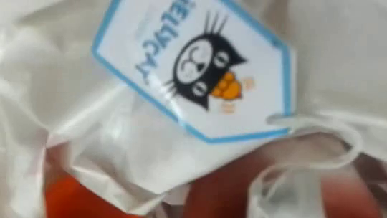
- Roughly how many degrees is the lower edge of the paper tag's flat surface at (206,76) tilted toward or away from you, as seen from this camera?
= Away from me by 27°.
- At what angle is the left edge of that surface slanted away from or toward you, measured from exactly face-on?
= Away from me by 15°.
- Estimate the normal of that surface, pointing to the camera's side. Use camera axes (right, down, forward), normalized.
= x=-0.25, y=0.49, z=-0.84
